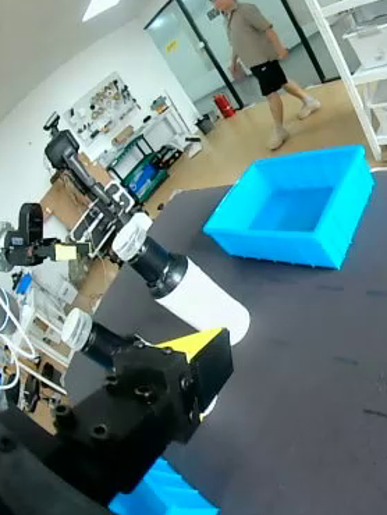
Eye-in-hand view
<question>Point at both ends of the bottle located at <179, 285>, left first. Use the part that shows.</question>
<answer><116, 234> and <247, 331></answer>
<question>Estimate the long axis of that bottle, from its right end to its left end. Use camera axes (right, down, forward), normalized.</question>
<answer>(-0.73, -0.57, -0.38)</answer>
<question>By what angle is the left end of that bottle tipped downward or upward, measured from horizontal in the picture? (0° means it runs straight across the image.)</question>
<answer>37° up</answer>
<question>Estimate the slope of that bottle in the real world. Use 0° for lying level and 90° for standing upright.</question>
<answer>84°</answer>
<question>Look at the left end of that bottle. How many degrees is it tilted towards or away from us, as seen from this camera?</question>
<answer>25° towards</answer>
